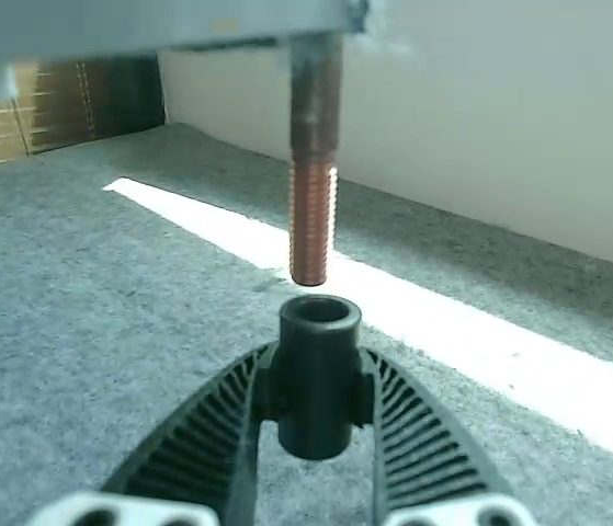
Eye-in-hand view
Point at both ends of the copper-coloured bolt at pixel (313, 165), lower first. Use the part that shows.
(310, 285) and (316, 32)
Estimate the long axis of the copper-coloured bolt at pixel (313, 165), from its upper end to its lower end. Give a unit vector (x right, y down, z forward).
(-0.02, 0.90, 0.43)
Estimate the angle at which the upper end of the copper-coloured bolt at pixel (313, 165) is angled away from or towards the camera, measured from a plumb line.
Away by 6 degrees
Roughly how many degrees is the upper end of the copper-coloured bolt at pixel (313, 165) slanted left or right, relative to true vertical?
Right by 1 degree
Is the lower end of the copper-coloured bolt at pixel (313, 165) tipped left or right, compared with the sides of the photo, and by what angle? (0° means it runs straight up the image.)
Left by 1 degree
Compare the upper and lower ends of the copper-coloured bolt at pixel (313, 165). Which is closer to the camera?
Upper
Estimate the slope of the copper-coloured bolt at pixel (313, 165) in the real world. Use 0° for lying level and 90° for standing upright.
84 degrees
